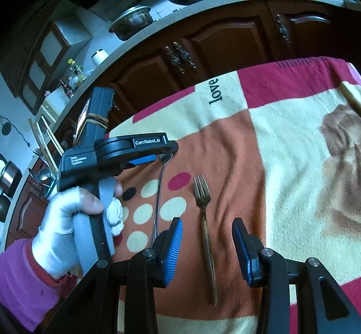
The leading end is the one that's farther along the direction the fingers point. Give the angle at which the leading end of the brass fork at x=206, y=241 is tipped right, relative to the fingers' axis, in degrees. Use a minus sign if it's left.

-8

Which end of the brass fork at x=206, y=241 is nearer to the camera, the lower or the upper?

Lower

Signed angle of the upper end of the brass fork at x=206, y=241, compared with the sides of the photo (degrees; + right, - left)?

-7

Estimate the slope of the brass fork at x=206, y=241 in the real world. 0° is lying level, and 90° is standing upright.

0 degrees

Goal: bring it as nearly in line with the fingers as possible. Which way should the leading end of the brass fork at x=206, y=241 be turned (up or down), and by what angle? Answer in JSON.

{"turn": "down", "degrees": 37}

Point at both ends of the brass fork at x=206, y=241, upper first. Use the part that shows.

x=198, y=175 and x=215, y=305

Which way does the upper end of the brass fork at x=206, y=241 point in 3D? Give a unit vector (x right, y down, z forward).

x=-0.01, y=-0.72, z=0.70

